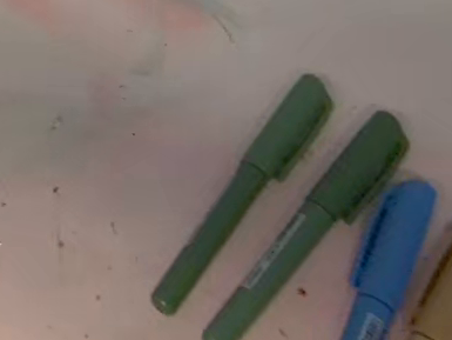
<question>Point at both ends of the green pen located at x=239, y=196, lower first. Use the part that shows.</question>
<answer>x=157, y=308 and x=324, y=81</answer>
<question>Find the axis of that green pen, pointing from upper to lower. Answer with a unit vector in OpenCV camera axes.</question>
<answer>[-0.55, 0.74, -0.39]</answer>
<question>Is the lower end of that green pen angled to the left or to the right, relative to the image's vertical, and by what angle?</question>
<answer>36 deg to the left</answer>
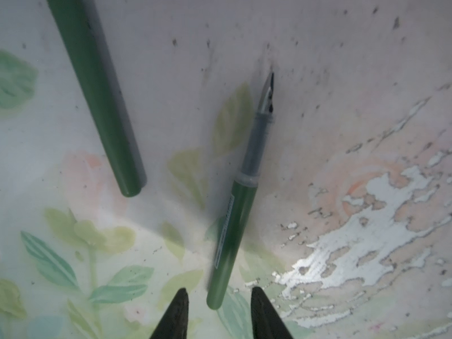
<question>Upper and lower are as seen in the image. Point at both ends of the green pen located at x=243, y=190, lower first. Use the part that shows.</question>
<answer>x=211, y=308 and x=275, y=72</answer>
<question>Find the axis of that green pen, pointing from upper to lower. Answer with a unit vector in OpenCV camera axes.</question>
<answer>[-0.24, 0.95, 0.18]</answer>
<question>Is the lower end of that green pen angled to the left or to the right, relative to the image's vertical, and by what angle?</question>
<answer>15 deg to the left</answer>
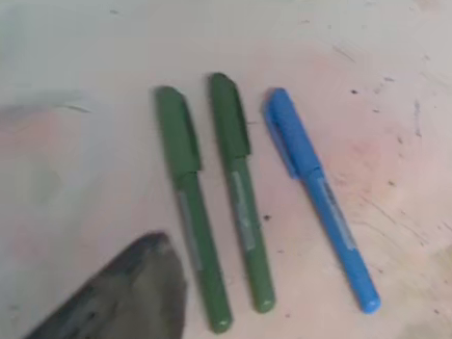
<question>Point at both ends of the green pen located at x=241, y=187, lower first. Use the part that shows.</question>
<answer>x=265, y=312 and x=219, y=72</answer>
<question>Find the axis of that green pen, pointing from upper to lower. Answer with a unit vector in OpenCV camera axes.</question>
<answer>[0.22, 0.84, -0.49]</answer>
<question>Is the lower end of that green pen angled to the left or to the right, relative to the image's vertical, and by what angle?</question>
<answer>11 deg to the right</answer>
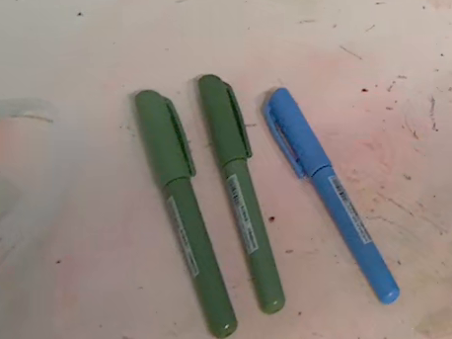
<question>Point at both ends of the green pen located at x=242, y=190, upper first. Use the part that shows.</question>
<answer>x=212, y=73 and x=273, y=312</answer>
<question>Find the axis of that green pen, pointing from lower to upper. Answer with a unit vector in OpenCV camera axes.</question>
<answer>[-0.25, -0.82, 0.52]</answer>
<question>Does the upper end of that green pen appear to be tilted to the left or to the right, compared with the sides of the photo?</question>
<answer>to the left</answer>
